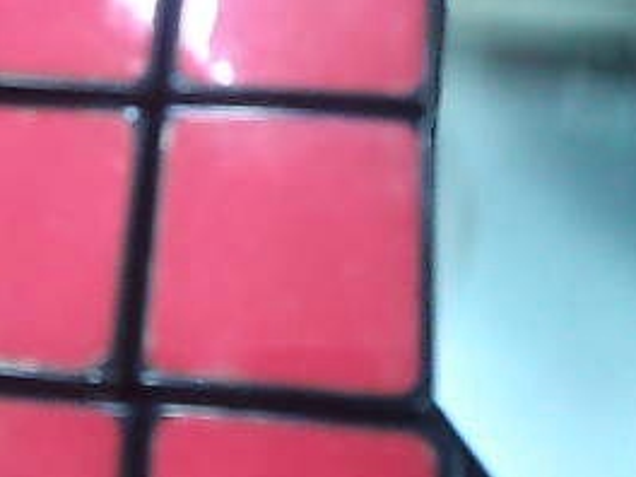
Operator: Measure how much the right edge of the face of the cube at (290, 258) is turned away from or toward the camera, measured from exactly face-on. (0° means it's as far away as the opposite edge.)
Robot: toward the camera by 4 degrees
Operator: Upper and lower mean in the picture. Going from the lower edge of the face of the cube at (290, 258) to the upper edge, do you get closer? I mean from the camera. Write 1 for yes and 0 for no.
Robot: 0
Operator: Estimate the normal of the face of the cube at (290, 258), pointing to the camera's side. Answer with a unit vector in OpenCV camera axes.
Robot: (-0.05, -0.25, -0.97)
